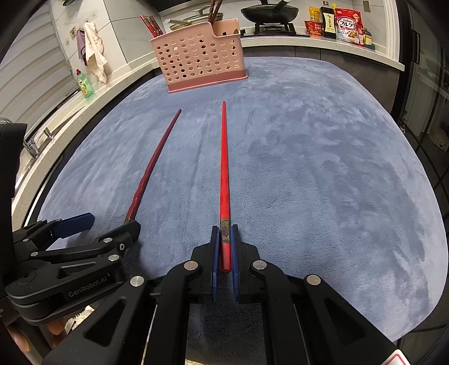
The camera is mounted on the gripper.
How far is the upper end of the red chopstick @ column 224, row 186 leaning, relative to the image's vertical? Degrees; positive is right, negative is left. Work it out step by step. Ends: upper column 223, row 101; lower column 225, row 272
Result: -1
